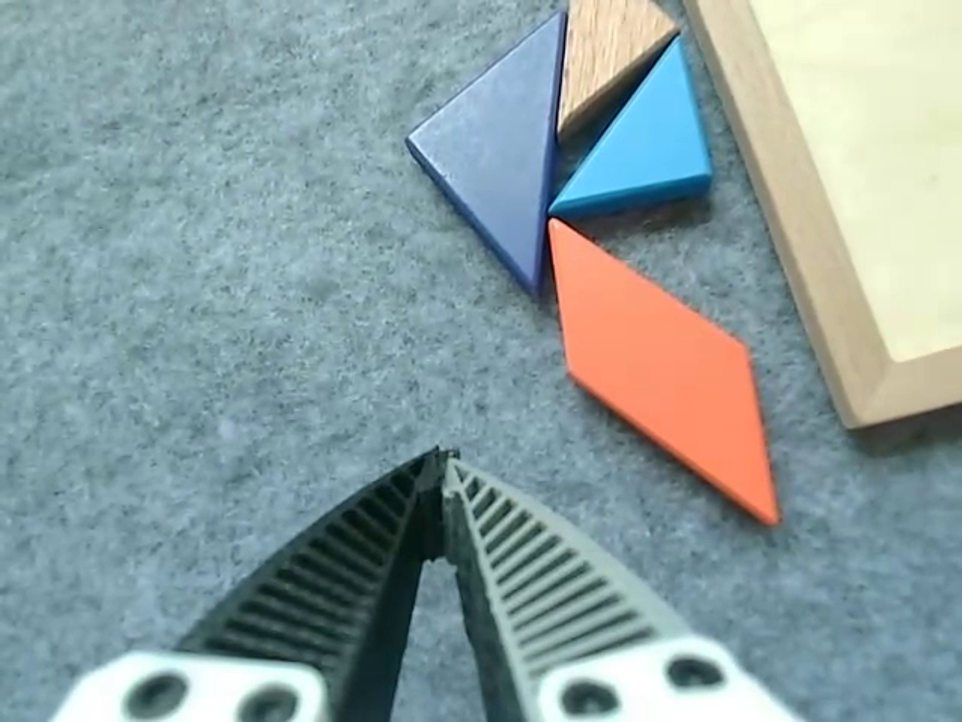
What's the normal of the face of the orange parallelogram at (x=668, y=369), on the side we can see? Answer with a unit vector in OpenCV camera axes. x=-0.22, y=-0.16, z=-0.96
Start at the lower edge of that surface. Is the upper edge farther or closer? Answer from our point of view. Farther
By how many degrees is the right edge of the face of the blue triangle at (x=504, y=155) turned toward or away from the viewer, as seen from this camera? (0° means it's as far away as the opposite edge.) Toward the viewer by 11°
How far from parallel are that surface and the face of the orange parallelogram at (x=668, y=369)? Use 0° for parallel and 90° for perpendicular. 1°
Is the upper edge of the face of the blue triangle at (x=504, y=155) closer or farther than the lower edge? Farther
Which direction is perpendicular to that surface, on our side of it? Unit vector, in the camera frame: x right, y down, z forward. x=-0.20, y=-0.16, z=-0.97
